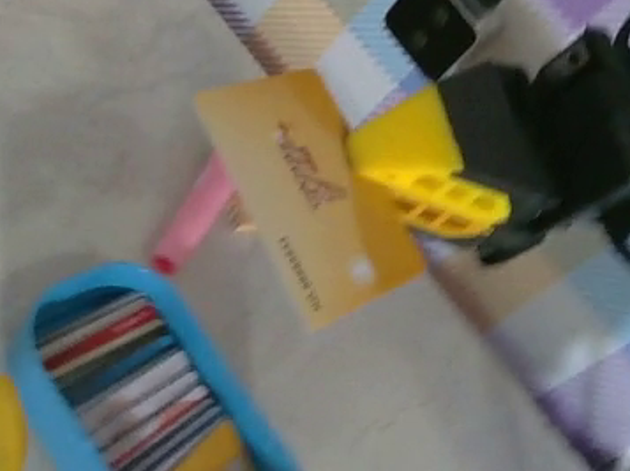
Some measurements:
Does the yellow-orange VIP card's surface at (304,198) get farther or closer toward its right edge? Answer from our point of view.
Farther.
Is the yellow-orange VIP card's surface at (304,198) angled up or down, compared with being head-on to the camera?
Up.
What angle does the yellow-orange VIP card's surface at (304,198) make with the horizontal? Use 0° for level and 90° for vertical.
19 degrees.
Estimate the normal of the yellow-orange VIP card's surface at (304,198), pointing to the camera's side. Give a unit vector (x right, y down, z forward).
(0.45, -0.37, -0.81)
